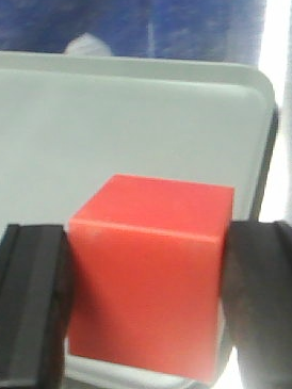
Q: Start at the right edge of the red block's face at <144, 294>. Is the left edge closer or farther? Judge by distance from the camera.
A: Farther
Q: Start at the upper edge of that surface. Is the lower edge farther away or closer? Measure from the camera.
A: Farther away
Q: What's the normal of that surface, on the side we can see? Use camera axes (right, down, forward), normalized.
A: [-0.19, 0.42, -0.89]
